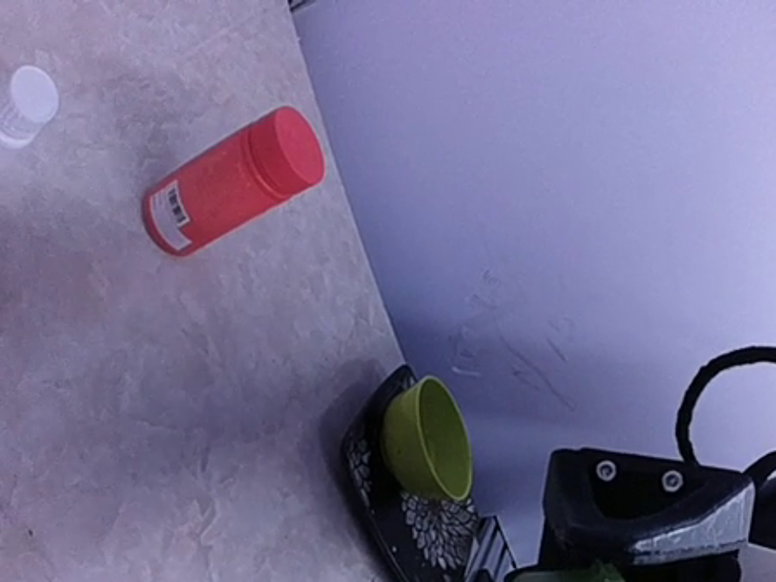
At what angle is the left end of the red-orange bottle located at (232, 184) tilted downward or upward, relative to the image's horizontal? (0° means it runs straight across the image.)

Down by 31°

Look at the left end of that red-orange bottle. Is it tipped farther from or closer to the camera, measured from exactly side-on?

Farther

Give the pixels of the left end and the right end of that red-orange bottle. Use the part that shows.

(151, 236) and (317, 137)

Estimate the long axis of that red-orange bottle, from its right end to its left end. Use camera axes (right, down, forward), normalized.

(-0.87, 0.36, 0.34)

